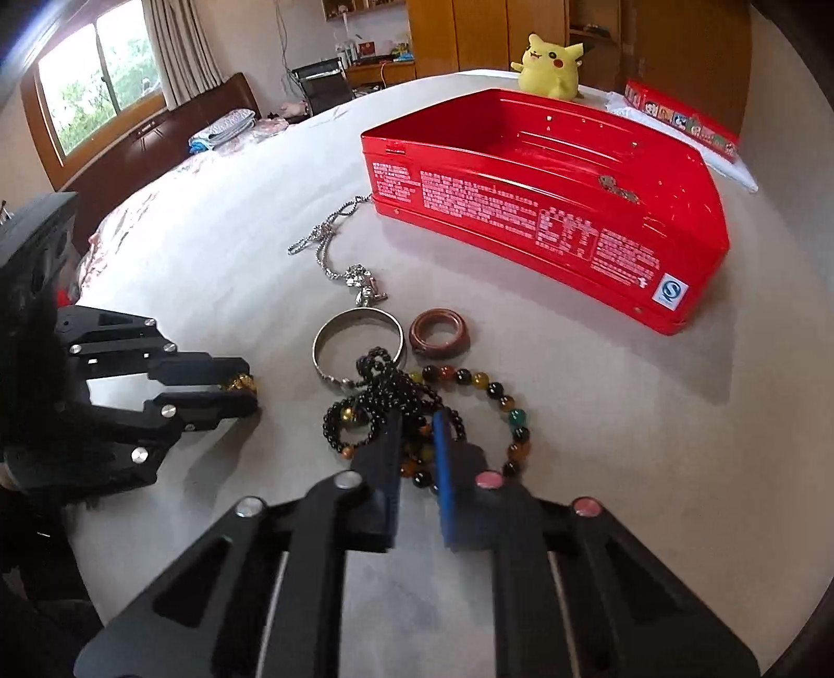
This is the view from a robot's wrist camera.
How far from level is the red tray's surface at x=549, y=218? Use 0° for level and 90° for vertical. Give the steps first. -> Normal (right, down, forward): (-0.61, 0.66, -0.43)
Up: (-0.11, -0.58, -0.81)
Result: 88 degrees
